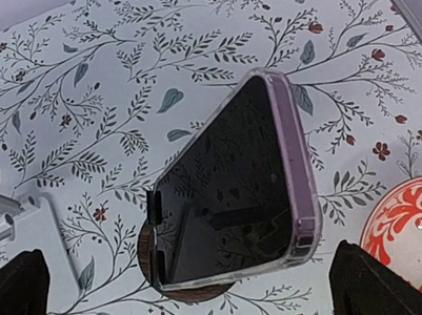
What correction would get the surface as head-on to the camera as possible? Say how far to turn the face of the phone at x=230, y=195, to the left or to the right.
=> turn it right by 62°
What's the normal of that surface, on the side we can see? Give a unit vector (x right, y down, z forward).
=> [-0.91, -0.05, -0.42]
